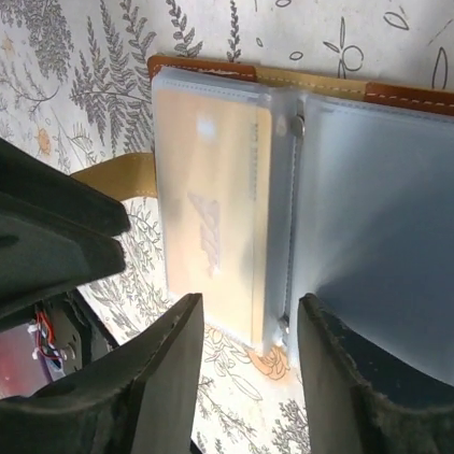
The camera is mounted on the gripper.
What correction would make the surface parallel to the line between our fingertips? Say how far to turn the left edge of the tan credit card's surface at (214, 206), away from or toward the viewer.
turn it toward the viewer by 44°

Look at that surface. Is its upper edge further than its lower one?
no

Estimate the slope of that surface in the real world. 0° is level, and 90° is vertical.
2°

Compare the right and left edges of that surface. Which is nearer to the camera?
right

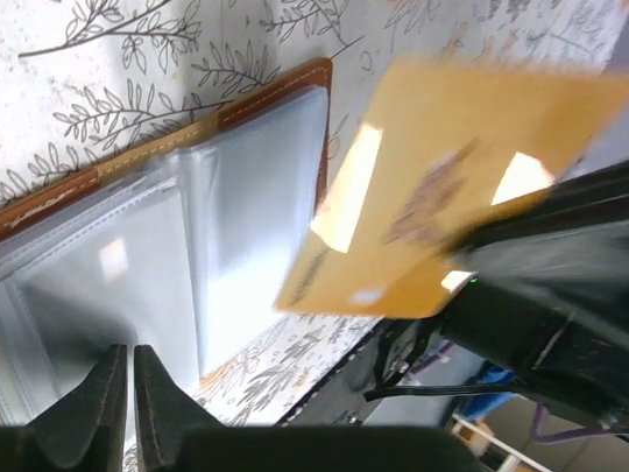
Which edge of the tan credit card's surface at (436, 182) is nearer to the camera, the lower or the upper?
upper

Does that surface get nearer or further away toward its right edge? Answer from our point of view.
further away

